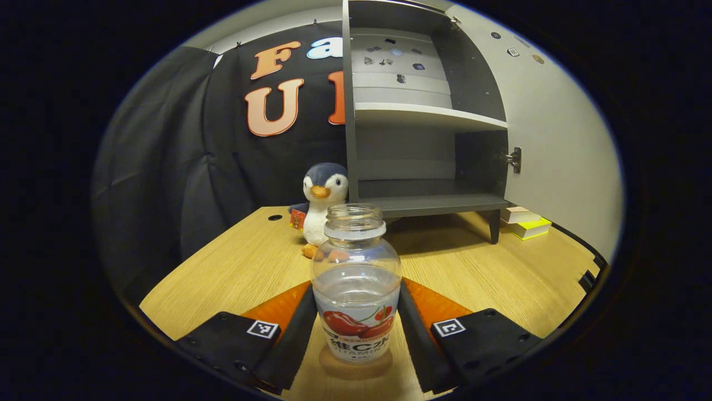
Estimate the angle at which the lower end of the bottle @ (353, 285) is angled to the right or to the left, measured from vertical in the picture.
to the right by 2 deg
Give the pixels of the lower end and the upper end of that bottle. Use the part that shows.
(357, 362) and (350, 204)
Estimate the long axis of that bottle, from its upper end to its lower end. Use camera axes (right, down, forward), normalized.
(0.03, 0.99, -0.14)
